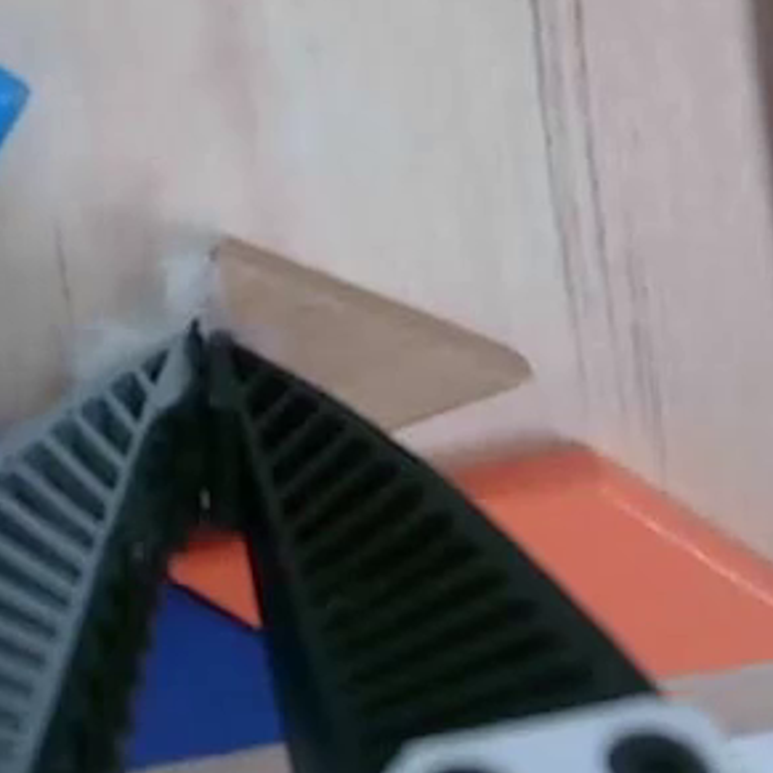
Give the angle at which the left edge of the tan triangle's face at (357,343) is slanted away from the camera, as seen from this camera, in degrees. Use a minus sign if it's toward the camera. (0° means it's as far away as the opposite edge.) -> -4
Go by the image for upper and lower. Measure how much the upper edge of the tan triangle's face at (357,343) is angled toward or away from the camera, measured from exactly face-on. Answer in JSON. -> {"direction": "toward", "degrees": 25}
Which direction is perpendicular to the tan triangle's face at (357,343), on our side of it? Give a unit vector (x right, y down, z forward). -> x=0.09, y=0.45, z=-0.89
